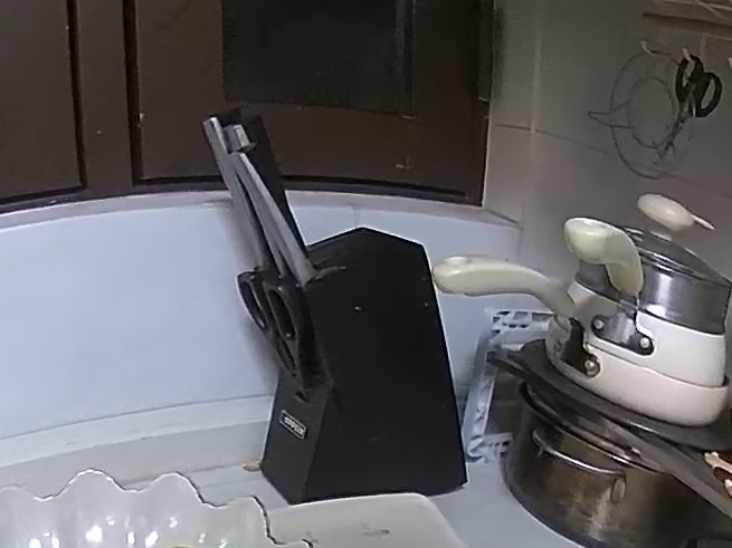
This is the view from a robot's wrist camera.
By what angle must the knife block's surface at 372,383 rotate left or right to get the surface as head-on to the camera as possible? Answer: turn it 31° left
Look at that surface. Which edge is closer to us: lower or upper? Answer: the upper edge
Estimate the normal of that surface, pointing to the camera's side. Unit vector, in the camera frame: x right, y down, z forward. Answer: [0.48, 0.22, -0.85]
